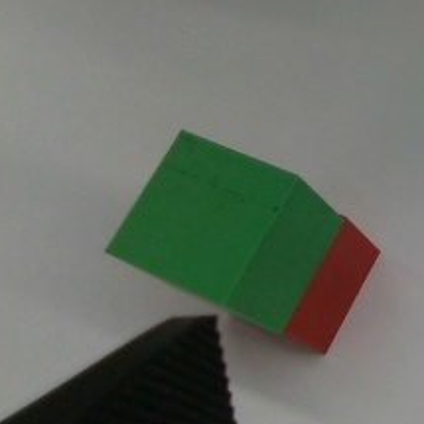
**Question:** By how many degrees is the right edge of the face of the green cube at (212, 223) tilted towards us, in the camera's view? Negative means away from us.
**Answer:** 27

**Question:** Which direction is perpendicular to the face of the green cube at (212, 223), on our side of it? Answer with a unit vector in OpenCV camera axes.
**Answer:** [-0.44, -0.26, -0.86]

